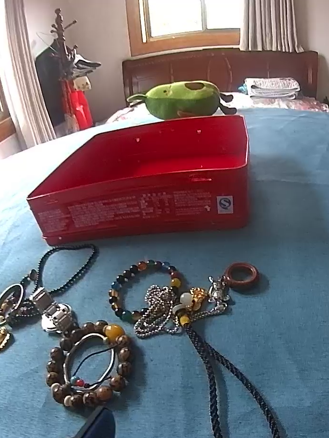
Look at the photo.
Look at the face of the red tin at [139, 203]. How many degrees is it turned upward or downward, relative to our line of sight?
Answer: 30 deg down
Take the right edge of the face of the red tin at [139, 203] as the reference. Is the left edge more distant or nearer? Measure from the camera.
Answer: More distant
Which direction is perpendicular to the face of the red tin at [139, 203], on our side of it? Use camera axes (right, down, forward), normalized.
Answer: x=-0.19, y=0.53, z=-0.83
